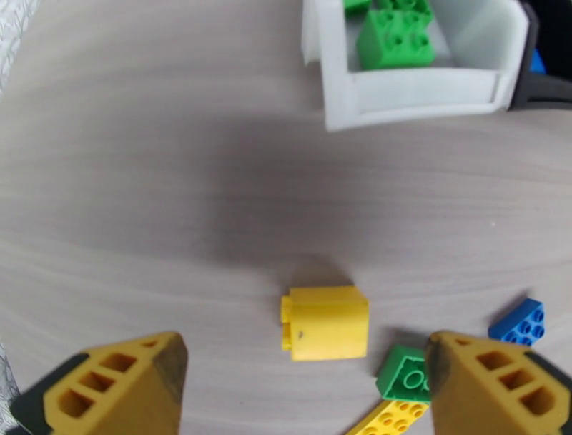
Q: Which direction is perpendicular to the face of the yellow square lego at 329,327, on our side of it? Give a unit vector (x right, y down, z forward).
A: [-0.03, -0.02, -1.00]
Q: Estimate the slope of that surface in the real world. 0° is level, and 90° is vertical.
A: 2 degrees
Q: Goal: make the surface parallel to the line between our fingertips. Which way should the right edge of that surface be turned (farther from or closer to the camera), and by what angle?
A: turn it 1 degree closer to the camera
